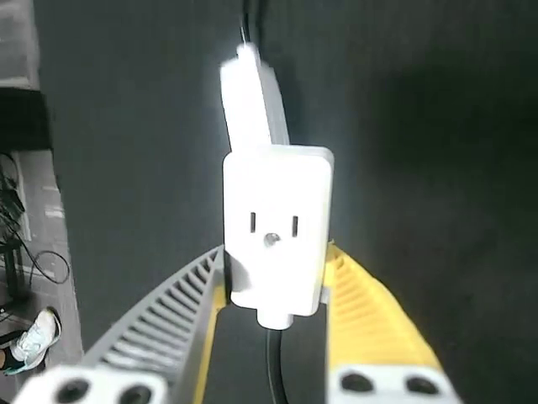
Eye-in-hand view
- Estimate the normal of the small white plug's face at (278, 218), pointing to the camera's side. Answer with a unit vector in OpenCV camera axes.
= x=-0.19, y=0.30, z=-0.94
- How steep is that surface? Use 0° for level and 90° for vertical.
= 13 degrees.
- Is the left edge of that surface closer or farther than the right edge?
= Farther.
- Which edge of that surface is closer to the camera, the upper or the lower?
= The upper edge.
